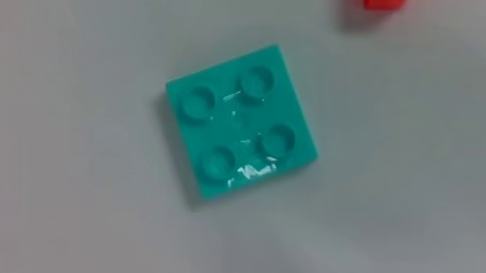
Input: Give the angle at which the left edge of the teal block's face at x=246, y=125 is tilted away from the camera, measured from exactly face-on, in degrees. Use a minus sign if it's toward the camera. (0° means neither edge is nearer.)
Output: 3
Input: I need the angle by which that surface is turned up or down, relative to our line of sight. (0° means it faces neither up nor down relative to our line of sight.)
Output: 0 deg
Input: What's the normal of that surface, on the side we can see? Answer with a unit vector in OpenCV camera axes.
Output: [-0.05, 0.02, -1.00]
